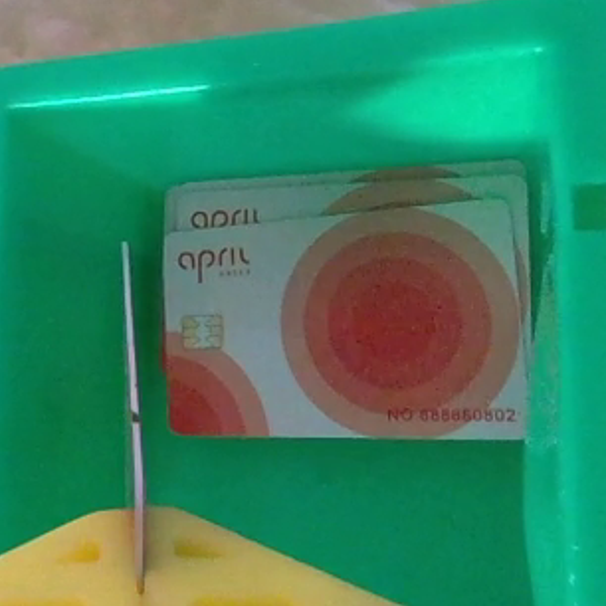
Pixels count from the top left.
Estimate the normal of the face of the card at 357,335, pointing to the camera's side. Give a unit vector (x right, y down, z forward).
x=-0.22, y=-0.05, z=-0.97
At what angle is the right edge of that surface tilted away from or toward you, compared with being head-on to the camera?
9 degrees toward
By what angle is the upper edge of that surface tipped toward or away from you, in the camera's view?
0 degrees
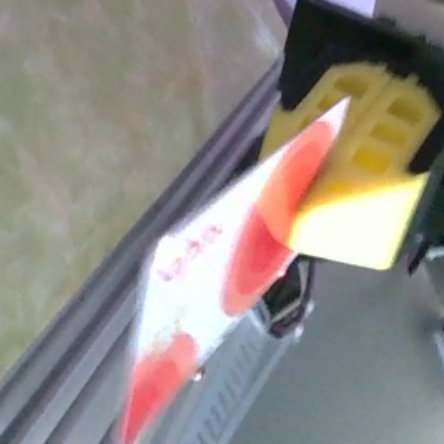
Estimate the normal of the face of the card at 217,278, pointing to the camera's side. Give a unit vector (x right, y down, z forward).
x=0.83, y=0.45, z=-0.34
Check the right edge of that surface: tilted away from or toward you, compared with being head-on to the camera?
Away
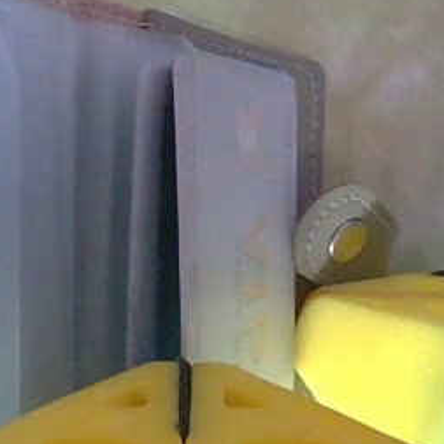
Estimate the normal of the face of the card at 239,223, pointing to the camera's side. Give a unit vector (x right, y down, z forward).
x=0.72, y=0.02, z=-0.70
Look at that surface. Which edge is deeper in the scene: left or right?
Right
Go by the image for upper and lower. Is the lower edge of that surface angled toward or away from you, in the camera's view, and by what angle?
2 degrees away
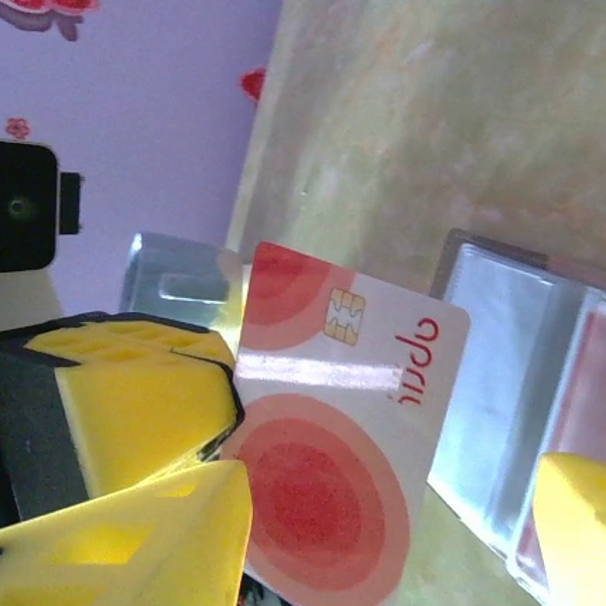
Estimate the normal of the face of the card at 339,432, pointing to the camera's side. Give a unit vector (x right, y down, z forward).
x=-0.55, y=0.14, z=-0.82
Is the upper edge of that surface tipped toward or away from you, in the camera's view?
Toward
